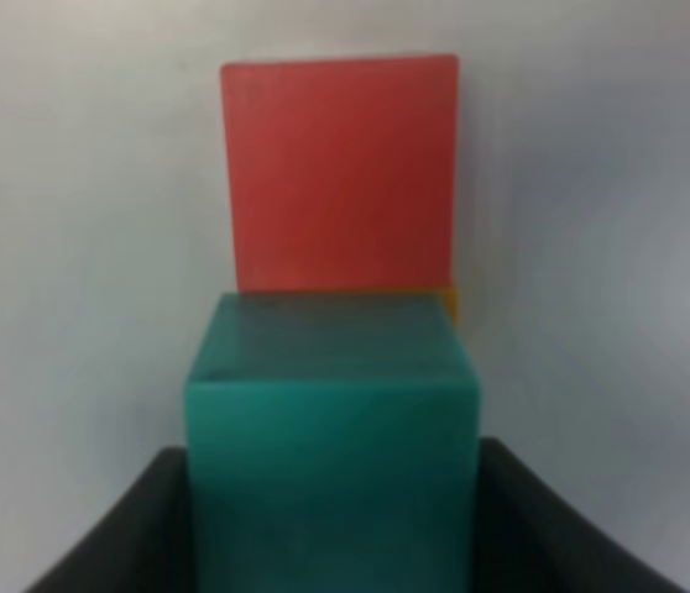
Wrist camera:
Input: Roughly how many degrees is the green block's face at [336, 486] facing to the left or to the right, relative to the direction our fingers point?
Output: 0 deg
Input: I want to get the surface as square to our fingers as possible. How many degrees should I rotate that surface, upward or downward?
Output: turn it down by 6 deg
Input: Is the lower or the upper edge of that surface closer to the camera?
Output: upper
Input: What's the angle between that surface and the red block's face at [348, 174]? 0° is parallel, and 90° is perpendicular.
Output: 2 deg
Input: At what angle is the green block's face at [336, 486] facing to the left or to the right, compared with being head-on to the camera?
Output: right by 5 deg
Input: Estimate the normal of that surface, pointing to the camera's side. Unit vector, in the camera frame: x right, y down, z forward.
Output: x=0.09, y=0.28, z=-0.95
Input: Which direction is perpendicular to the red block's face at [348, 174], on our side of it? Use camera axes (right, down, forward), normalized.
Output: x=0.10, y=0.25, z=-0.96
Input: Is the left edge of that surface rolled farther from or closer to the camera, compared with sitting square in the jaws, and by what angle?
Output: 0 deg
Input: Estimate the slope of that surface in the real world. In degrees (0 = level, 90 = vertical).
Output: 2 deg
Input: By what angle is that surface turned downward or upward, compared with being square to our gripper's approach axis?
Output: up by 8 deg
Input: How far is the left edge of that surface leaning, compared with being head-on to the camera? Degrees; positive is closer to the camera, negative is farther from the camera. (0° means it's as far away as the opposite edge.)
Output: 6
